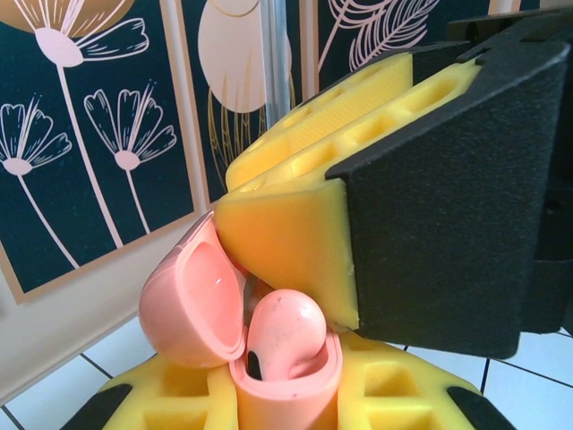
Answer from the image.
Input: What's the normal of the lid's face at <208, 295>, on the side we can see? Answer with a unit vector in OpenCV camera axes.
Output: (0.83, -0.48, -0.28)
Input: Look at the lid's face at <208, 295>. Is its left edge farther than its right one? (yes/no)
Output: no
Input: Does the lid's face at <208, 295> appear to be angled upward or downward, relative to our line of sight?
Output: up
